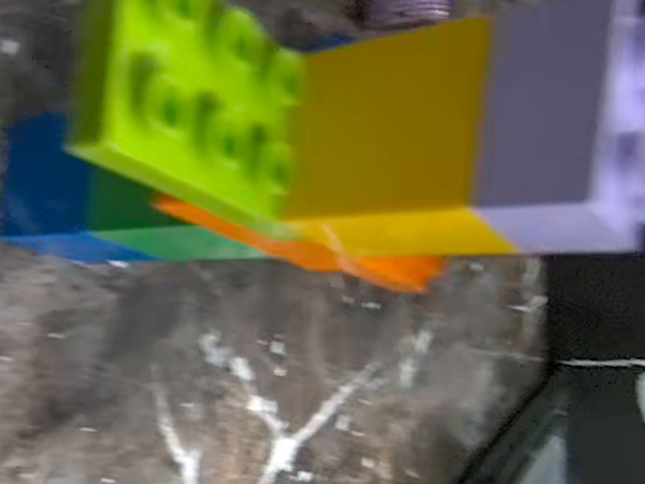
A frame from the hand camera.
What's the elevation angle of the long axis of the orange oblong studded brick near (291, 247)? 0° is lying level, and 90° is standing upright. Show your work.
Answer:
Ends: right (437, 289); left (151, 207)
Axis, left to right (right, down, forward): x=0.74, y=0.22, z=0.64
Up: x=0.87, y=-0.01, z=-0.50
Result: 18°
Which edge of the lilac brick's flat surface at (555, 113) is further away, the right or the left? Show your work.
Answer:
Normal (right, down, forward): x=-0.47, y=-0.20, z=-0.86
Result: left
